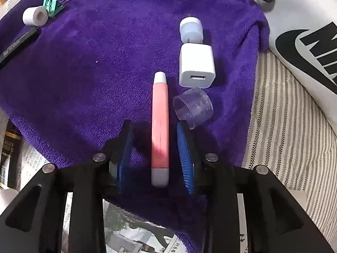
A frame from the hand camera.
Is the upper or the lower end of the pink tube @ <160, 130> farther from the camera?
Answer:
the upper end
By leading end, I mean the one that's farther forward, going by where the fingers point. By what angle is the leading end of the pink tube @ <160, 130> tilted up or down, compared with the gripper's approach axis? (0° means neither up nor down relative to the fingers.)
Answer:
45 degrees up
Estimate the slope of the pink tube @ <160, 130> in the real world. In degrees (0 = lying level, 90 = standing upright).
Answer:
2 degrees
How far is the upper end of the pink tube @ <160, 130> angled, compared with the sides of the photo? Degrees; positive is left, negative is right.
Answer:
1
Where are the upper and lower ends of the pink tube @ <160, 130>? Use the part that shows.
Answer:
<158, 71> and <161, 187>
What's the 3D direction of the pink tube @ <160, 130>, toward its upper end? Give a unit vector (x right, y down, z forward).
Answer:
[-0.04, -0.97, 0.26]
